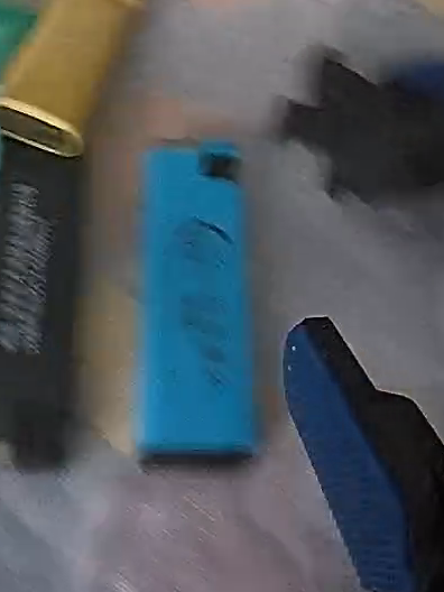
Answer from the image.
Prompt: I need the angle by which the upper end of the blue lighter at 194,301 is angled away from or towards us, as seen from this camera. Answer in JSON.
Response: {"direction": "away", "degrees": 28}

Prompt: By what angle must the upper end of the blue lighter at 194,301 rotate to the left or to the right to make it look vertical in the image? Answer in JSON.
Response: {"turn": "none", "degrees": 0}

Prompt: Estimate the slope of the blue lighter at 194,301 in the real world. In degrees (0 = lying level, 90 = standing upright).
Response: 0°.

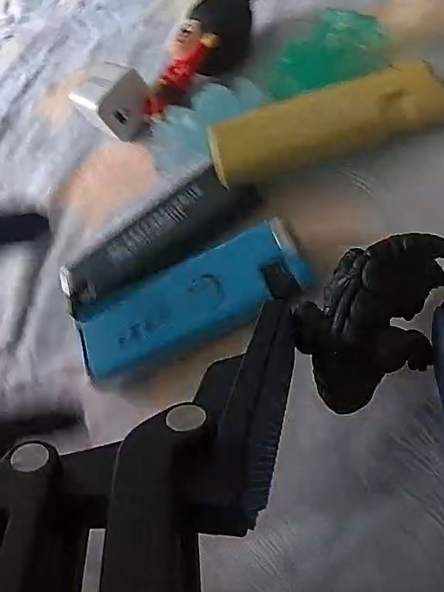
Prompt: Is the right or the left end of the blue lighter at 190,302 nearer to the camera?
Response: The right end.

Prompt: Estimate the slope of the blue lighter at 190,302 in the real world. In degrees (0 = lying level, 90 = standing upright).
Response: 3°.

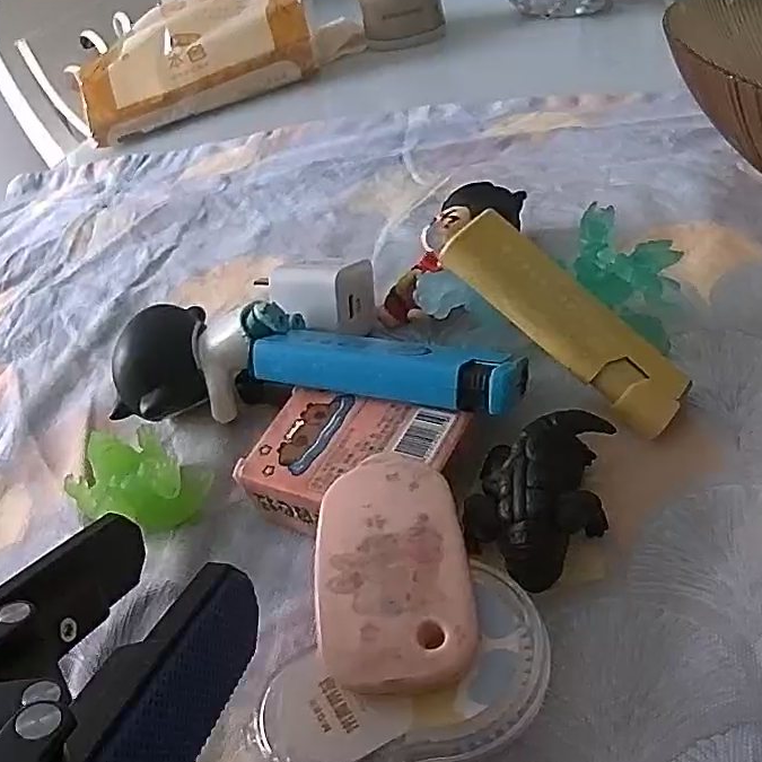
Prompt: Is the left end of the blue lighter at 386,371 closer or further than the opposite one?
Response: Further.

